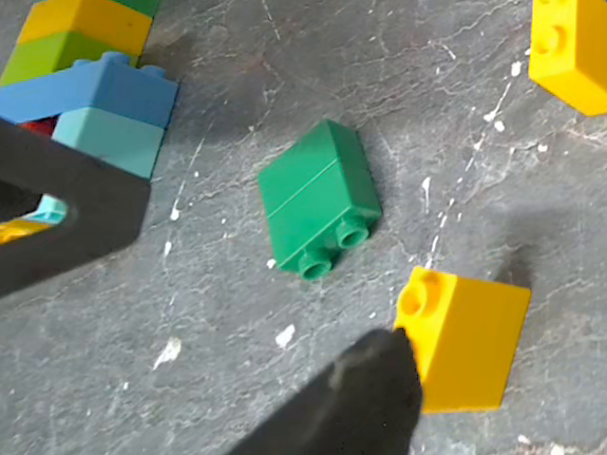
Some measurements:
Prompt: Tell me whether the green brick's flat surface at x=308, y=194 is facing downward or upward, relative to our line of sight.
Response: Up

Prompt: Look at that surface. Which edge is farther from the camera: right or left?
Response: Left

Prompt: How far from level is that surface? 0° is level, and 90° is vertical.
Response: 4 deg

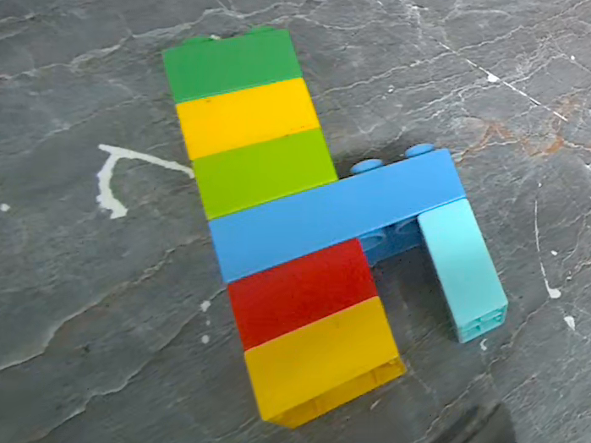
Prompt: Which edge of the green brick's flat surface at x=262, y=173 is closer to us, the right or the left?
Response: Right

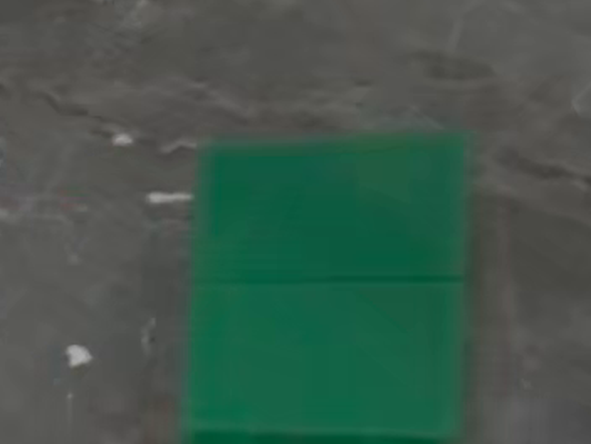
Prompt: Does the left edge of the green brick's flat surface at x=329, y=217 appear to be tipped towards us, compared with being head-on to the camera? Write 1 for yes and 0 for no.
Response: 1

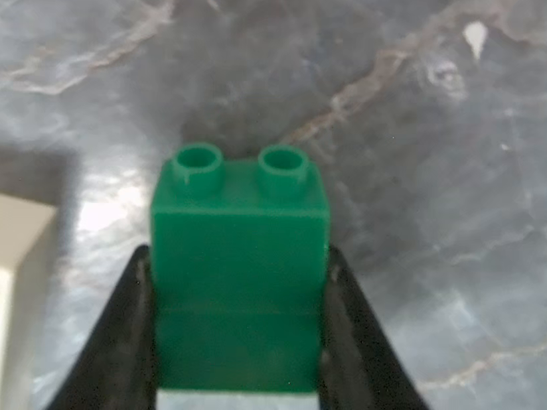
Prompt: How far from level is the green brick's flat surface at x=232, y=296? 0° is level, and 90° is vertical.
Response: 5 deg

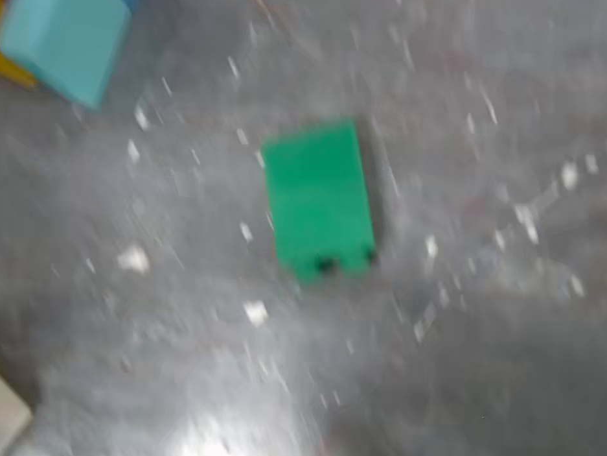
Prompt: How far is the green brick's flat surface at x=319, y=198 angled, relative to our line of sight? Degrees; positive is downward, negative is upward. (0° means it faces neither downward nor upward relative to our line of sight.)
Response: -14

